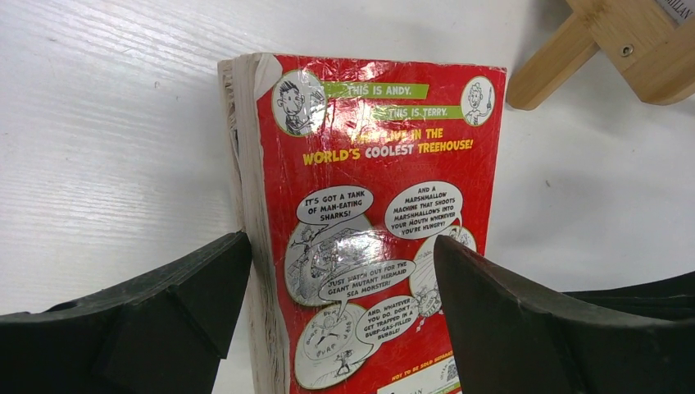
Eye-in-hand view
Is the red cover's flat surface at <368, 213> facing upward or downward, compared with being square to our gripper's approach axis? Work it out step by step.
Normal (right, down, forward): [0.49, 0.26, -0.83]
Fingers: [0.02, -0.77, 0.64]
Result: upward
